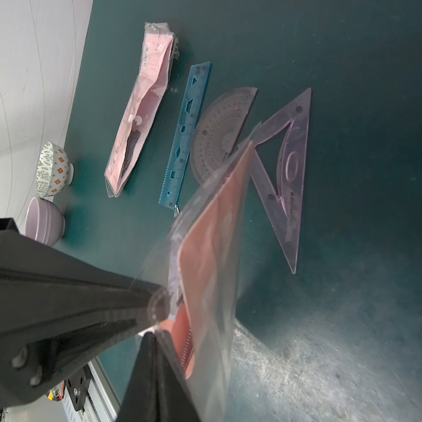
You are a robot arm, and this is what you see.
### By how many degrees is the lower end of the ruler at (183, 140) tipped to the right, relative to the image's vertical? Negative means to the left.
-13

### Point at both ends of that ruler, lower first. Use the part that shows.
(166, 208) and (202, 60)

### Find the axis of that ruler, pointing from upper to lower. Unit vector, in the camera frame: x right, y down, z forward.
(-0.25, 0.97, 0.03)

